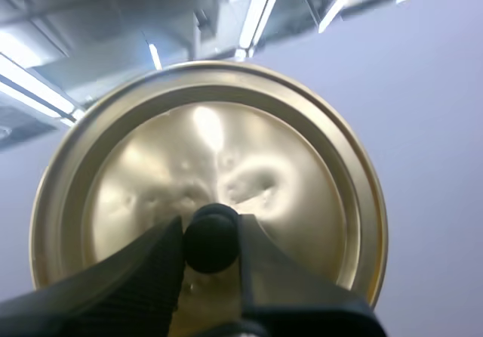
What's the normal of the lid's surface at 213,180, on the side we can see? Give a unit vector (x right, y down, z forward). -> (0.02, -0.01, -1.00)
